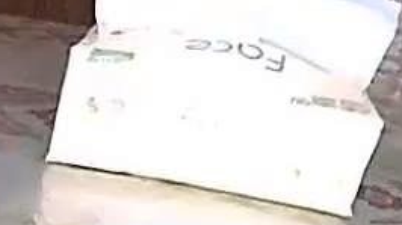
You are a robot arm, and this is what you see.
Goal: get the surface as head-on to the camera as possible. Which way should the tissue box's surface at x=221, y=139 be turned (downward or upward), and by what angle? turn it 17° upward
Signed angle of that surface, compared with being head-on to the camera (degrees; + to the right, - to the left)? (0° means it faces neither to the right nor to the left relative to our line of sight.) 0
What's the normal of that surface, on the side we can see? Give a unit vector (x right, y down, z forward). (-0.02, 0.27, -0.96)
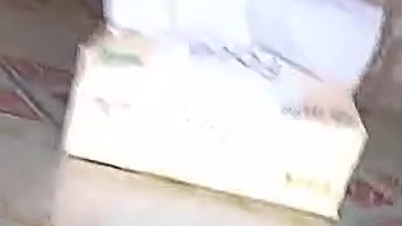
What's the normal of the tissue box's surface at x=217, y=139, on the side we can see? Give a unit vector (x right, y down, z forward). (-0.04, 0.35, -0.94)
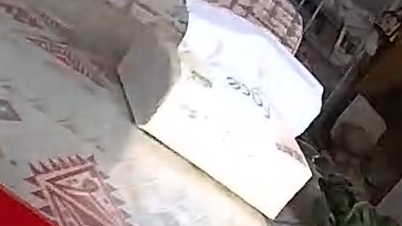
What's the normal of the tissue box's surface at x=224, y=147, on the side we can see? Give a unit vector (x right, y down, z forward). (0.28, 0.48, -0.83)
